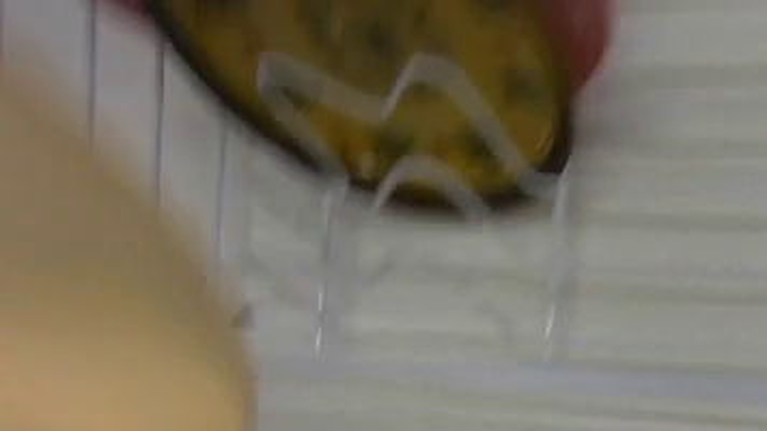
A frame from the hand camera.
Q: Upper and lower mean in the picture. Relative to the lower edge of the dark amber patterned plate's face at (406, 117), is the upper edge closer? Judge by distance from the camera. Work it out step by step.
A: Normal (right, down, forward): [-0.38, 0.68, -0.62]
Result: yes
